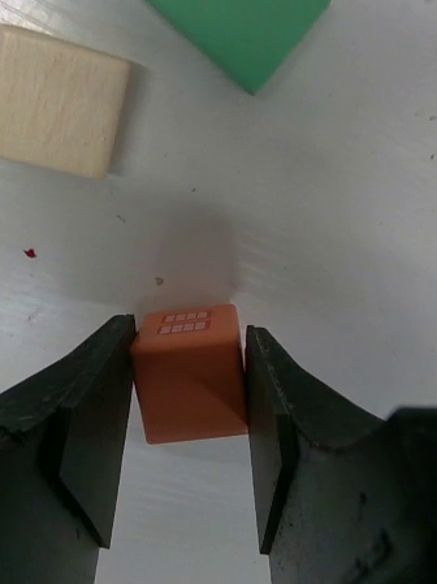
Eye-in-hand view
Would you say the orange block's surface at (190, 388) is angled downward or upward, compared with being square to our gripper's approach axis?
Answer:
up
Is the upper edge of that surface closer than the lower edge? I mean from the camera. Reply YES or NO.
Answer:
YES
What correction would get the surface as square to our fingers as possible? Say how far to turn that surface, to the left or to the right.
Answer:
0 degrees
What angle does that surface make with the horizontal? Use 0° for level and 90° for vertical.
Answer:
12 degrees
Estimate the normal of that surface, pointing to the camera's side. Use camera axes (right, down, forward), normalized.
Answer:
(0.01, 0.34, -0.94)
